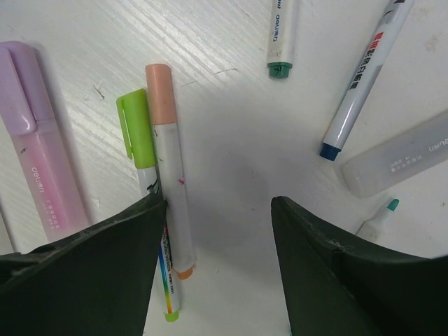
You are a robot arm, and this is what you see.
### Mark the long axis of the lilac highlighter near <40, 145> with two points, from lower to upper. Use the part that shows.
<68, 235> and <8, 41>

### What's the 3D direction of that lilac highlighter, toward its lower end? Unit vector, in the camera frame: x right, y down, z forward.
(0.12, 0.95, 0.28)

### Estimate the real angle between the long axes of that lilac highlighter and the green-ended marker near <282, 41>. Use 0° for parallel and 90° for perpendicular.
11°

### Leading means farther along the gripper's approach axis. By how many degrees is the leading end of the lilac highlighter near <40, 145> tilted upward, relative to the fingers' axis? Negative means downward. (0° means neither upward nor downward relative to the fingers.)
56

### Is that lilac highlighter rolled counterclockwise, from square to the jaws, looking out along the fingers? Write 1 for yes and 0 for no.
1

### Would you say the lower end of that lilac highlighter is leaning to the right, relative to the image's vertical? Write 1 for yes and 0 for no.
1

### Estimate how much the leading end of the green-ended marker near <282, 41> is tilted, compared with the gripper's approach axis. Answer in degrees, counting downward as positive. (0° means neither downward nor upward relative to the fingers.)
-51

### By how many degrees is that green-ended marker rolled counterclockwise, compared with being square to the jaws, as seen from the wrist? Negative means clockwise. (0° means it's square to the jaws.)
-3

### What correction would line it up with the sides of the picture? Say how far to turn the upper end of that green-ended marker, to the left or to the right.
turn it left by 4°

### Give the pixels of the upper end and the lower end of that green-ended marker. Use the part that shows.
<285, 0> and <279, 78>

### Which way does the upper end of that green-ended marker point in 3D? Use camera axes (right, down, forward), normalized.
(0.05, -0.98, -0.20)

